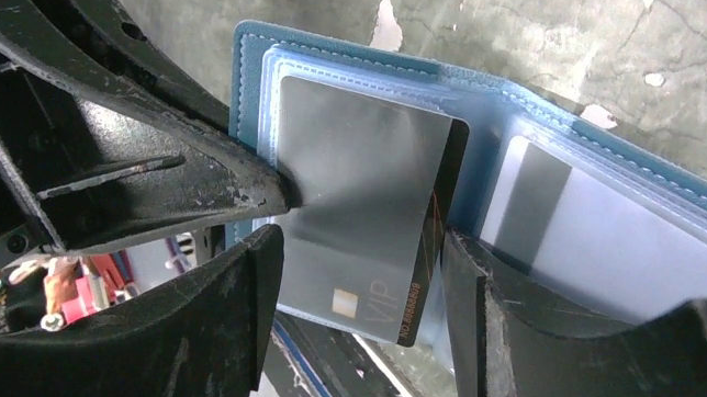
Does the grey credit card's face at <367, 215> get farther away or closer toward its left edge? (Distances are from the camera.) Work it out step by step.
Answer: Normal (right, down, forward): [-0.37, 0.39, -0.84]
Result: Farther away
